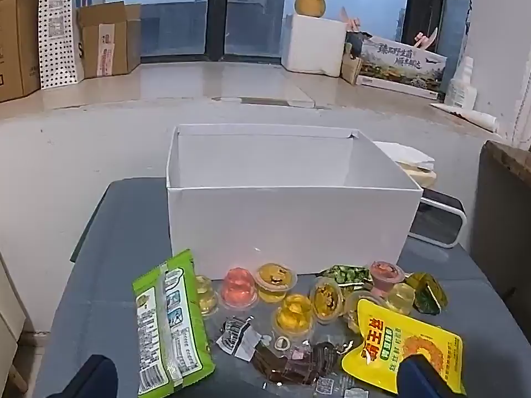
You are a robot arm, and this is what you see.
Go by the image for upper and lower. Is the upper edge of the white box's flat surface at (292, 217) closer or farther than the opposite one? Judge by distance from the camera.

Closer.

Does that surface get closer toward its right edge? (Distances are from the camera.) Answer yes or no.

No.

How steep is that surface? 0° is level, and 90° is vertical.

89°.

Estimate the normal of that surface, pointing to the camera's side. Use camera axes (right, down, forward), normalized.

(0.18, 0.51, -0.84)

